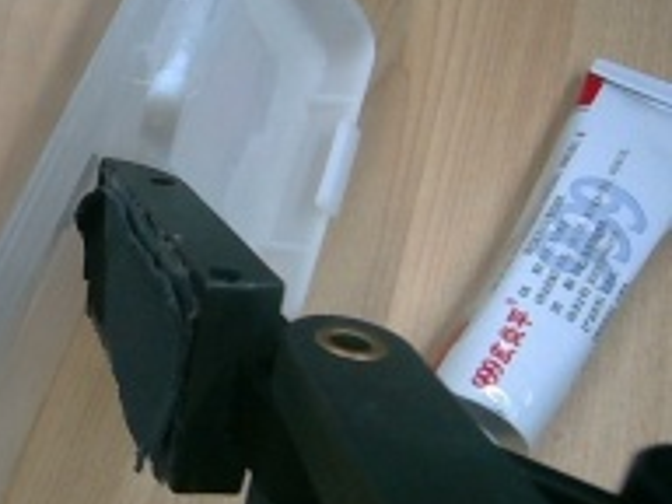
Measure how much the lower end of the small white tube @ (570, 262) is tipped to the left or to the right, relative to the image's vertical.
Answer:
26 degrees left
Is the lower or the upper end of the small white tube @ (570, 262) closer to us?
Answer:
lower
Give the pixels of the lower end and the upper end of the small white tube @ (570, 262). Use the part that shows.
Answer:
(485, 435) and (667, 69)
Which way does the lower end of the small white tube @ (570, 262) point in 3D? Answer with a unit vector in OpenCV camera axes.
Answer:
(-0.40, 0.66, -0.64)
